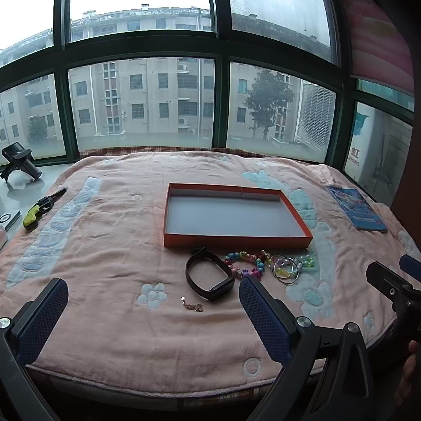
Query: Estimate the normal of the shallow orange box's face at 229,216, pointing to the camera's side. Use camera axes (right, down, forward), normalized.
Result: (0.12, -0.82, -0.56)
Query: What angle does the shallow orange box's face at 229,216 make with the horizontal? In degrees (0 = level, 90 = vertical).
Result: 1°
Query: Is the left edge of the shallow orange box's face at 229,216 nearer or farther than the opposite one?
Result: Nearer
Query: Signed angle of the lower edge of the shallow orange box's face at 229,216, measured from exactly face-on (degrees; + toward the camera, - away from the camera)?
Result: 55
